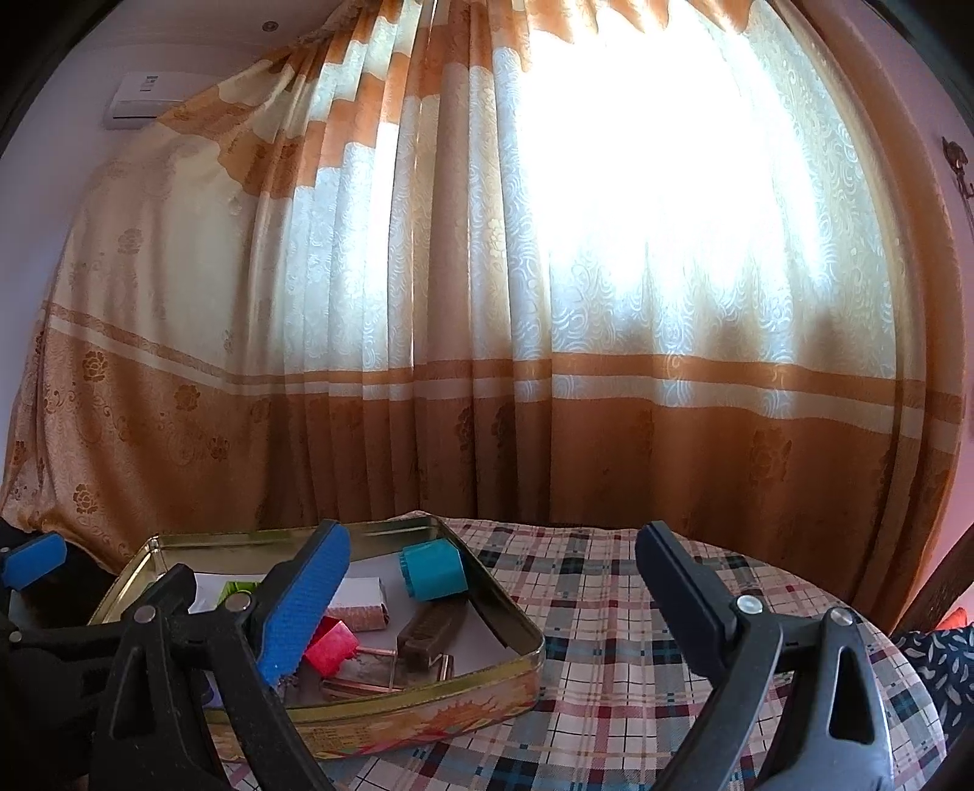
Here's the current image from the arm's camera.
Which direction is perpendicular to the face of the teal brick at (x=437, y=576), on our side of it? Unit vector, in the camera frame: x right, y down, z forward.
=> x=0.21, y=-0.34, z=-0.92
